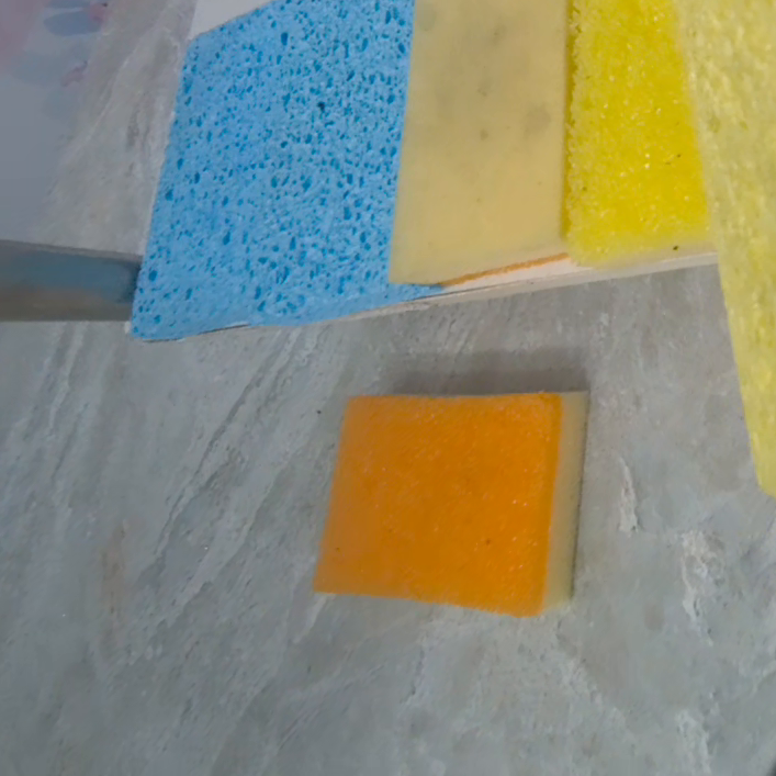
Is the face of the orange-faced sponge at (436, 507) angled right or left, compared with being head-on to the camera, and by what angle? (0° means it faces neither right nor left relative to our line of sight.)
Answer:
51 degrees left
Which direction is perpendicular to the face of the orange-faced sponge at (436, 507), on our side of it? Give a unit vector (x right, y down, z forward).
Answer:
(-0.81, -0.01, -0.59)
